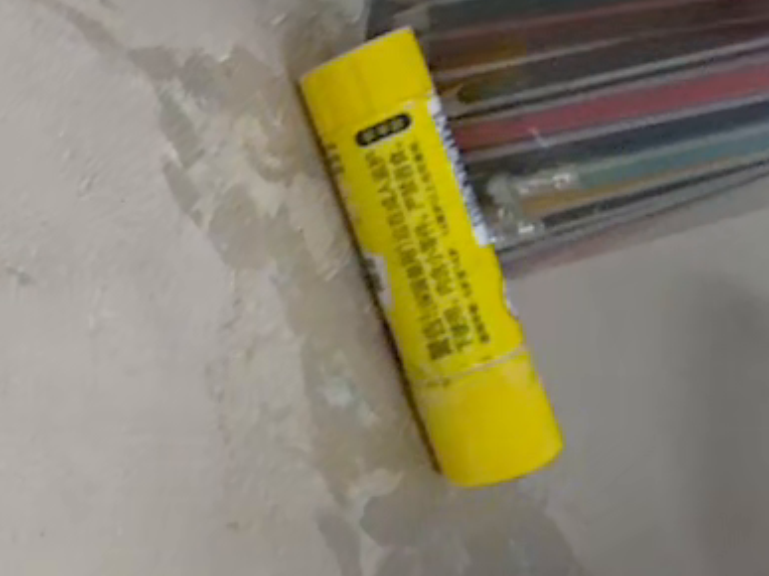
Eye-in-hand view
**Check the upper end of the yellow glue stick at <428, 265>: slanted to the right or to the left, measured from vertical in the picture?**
Left.

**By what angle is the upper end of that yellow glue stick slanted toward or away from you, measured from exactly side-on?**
6° toward.

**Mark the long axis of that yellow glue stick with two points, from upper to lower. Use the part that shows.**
<349, 53> and <509, 480>

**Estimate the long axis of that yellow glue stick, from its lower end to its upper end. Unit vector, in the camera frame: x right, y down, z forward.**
x=-0.36, y=-0.93, z=-0.11

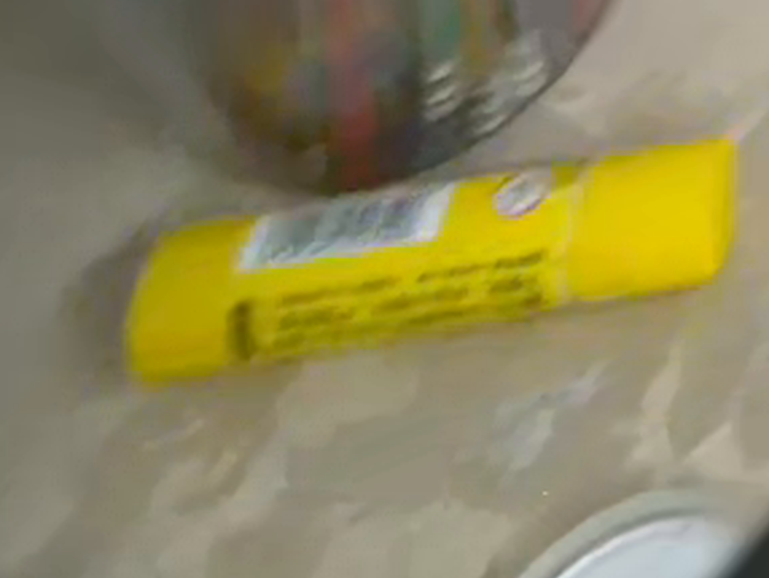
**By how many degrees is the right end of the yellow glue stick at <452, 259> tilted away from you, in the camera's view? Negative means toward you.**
-17

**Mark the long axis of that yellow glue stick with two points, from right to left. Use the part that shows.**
<735, 207> and <125, 320>

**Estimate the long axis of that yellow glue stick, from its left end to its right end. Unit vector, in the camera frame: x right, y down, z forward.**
x=0.95, y=-0.02, z=-0.32

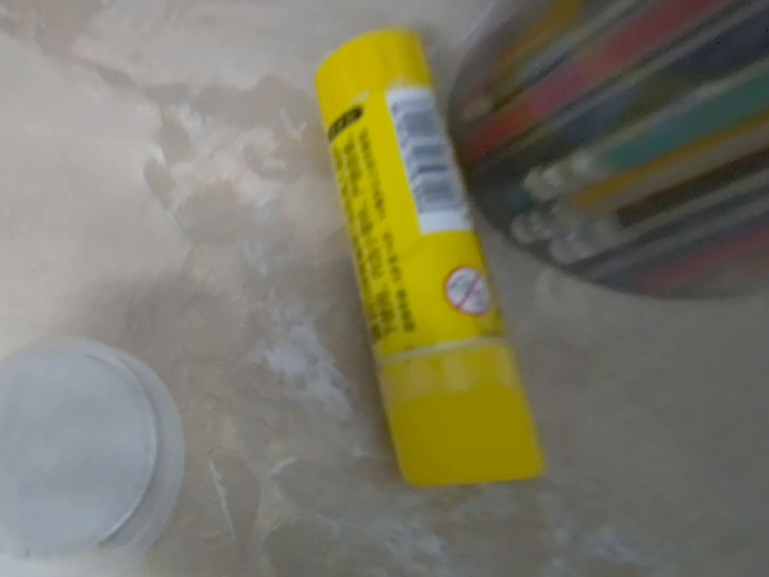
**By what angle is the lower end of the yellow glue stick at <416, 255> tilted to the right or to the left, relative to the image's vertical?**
14° right.

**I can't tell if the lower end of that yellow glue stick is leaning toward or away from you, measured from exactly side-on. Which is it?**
Toward.

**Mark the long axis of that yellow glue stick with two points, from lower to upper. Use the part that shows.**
<472, 483> and <362, 36>

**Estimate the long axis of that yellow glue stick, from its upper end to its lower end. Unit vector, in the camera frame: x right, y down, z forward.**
x=0.21, y=0.96, z=-0.19

